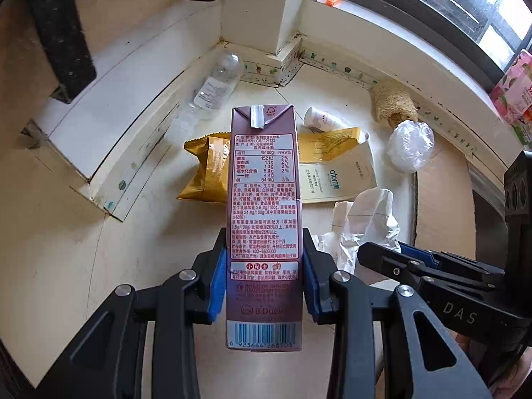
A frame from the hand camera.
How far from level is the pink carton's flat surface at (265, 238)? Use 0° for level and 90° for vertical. 11 deg.
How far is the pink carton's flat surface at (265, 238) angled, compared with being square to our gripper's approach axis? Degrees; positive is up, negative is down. 34
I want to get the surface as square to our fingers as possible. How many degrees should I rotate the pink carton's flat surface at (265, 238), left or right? Turn it right by 3 deg.
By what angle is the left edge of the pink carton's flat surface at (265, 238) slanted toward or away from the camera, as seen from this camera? Away from the camera by 1 deg.
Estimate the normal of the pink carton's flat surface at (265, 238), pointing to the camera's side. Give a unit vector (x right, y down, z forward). (-0.01, -0.24, -0.97)
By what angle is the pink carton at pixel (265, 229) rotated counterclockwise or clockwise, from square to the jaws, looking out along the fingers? 0 deg.
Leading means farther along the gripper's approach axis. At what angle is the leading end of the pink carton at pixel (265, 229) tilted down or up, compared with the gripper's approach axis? Up by 56 deg.
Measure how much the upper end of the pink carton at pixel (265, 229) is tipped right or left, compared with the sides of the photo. 0 deg.
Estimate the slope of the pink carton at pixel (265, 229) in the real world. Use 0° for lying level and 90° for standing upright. 8 deg.
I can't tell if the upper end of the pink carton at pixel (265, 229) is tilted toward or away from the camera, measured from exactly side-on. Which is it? Away from the camera.
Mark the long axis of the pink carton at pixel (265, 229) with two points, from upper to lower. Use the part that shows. (263, 105) and (265, 351)
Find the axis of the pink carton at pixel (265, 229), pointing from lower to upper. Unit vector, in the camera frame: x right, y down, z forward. (-0.01, -0.97, 0.24)
